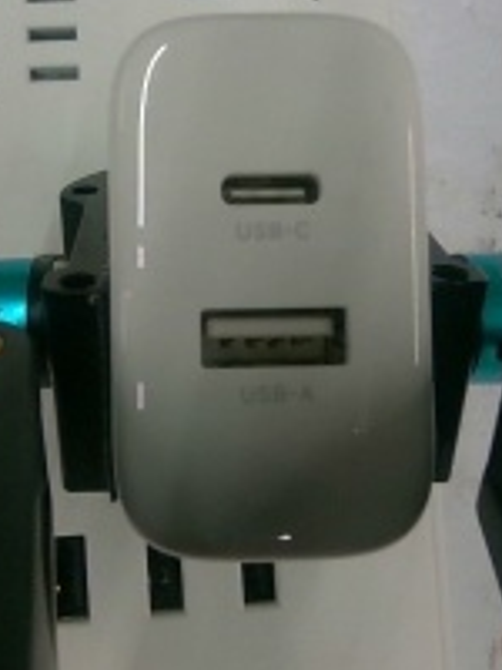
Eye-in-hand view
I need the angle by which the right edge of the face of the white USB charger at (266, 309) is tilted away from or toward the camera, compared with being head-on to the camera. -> away from the camera by 7 deg
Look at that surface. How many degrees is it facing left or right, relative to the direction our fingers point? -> 0 deg
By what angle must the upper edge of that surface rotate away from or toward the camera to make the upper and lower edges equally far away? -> turn it away from the camera by 2 deg
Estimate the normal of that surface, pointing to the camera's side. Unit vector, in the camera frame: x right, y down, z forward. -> x=0.11, y=0.06, z=-0.99
